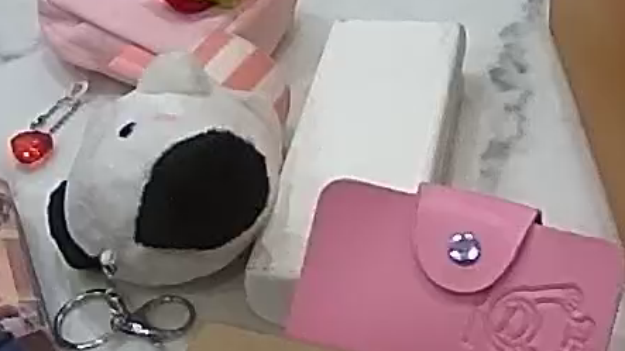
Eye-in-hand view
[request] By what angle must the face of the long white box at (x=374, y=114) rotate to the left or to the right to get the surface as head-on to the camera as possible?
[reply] turn it 7° to the right
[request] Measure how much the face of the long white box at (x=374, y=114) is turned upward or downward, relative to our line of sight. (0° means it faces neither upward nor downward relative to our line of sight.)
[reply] 49° upward
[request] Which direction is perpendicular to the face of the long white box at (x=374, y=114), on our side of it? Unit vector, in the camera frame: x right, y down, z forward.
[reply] x=-0.11, y=-0.71, z=-0.70
